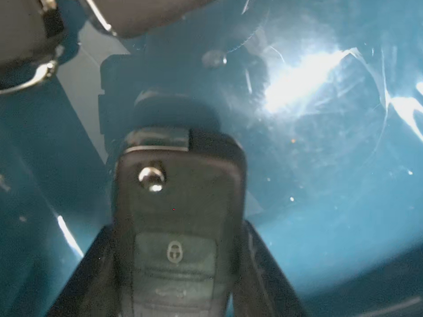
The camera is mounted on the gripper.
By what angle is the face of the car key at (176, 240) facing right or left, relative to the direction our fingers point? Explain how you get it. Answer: Normal (right, down, forward): [0.07, 0.48, -0.88]
Fingers: [-0.08, -0.69, 0.72]
Result: 1° left
